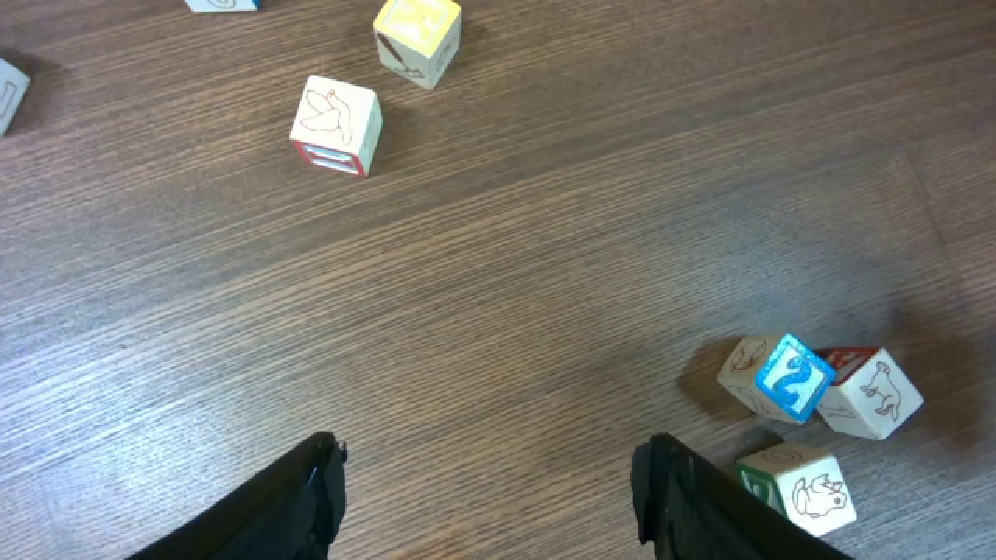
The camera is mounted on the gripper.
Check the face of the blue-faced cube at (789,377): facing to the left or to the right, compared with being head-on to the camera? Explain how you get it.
Normal (right, down, forward): x=0.12, y=-0.13, z=-0.98
Result: right
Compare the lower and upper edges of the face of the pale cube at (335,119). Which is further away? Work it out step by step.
Normal (right, down, forward): x=0.11, y=-0.11, z=-0.99
Result: upper
